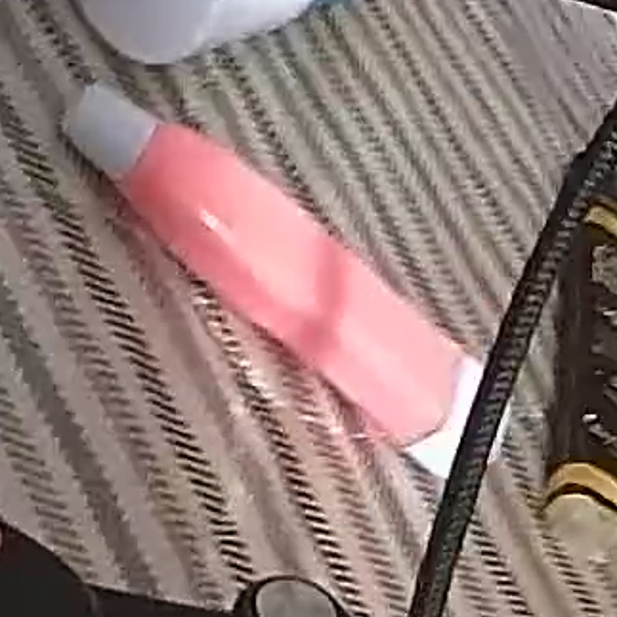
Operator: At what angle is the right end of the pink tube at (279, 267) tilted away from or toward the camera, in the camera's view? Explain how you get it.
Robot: Ends: right (469, 441); left (76, 100)
Axis, left to right (right, down, forward): [0.73, 0.59, 0.35]
Result: 19° away from the camera
